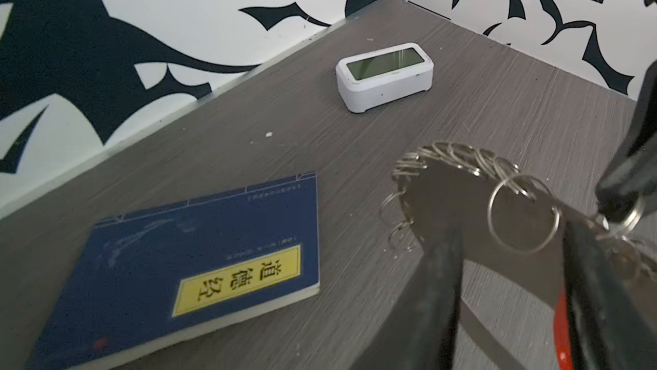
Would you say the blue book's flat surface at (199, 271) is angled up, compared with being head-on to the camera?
yes
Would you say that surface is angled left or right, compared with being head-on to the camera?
left
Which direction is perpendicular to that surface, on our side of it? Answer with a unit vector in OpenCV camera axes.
[-0.10, -0.64, -0.76]
